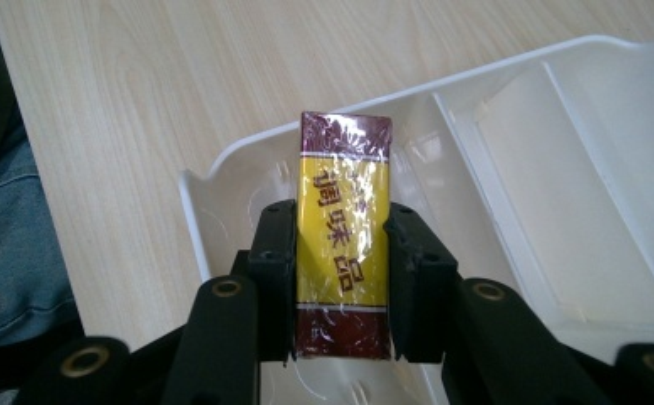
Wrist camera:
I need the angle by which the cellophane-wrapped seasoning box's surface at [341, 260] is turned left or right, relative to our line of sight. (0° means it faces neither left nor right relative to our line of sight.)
Right by 7 degrees.
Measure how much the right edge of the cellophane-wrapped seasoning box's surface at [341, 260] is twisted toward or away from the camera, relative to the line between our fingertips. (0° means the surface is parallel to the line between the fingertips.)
0 degrees.
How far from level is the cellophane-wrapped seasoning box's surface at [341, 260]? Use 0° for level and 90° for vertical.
2 degrees.
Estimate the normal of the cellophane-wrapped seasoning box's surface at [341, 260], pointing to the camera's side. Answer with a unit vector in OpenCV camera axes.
x=0.08, y=-0.23, z=-0.97
